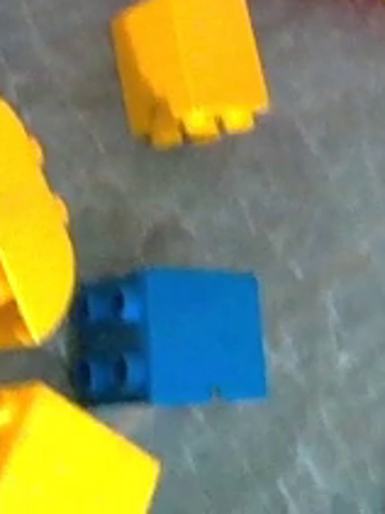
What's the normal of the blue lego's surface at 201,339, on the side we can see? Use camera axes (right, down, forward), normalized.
x=0.62, y=-0.14, z=-0.77
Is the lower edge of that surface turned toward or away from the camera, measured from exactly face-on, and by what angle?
6° toward.
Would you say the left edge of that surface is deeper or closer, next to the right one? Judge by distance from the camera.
Closer.
